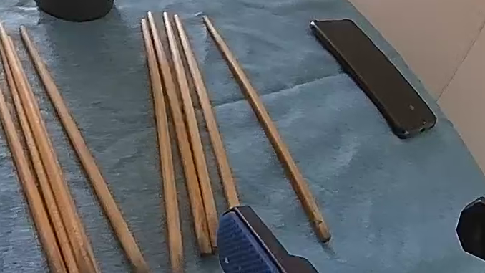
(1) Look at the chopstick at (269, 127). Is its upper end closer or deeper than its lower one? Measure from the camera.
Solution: Deeper.
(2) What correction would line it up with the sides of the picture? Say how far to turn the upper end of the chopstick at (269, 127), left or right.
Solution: Turn it right by 29°.
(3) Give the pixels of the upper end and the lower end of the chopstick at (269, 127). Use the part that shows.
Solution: (203, 16) and (326, 242)
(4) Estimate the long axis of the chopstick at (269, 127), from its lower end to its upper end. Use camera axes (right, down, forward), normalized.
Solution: x=-0.40, y=-0.76, z=0.52
